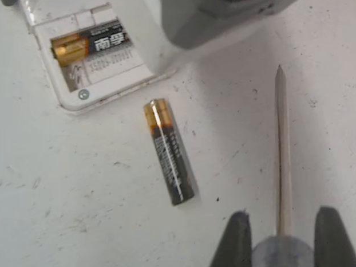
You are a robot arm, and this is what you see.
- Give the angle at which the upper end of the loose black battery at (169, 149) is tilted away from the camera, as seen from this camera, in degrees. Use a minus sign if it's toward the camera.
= -5
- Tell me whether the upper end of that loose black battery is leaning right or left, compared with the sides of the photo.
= Left.
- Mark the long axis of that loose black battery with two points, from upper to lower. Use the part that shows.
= (155, 98) and (185, 202)
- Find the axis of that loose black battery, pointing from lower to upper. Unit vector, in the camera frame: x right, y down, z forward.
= [-0.33, -0.94, -0.05]
